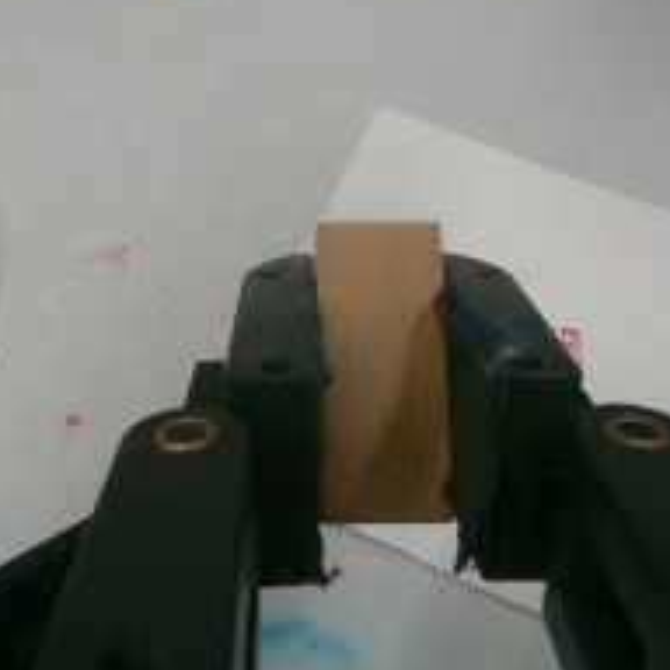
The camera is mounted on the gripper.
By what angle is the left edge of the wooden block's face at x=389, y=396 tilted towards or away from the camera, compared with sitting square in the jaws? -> Towards the camera by 1°
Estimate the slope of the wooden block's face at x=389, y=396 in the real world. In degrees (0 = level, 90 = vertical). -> 20°
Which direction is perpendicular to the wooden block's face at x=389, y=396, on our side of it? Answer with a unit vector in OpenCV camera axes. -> x=0.02, y=-0.06, z=-1.00
